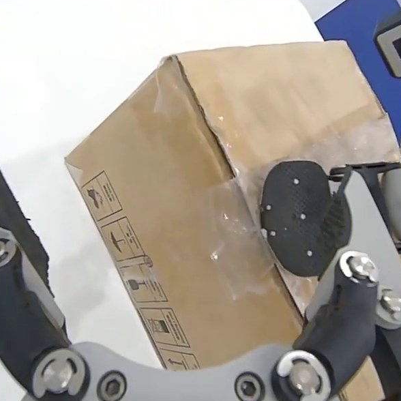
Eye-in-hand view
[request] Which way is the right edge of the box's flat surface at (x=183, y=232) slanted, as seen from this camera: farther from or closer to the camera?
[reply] closer to the camera
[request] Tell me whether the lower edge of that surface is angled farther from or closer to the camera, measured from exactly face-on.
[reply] farther from the camera
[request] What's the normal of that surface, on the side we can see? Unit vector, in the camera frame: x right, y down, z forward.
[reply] (-0.61, 0.38, -0.69)
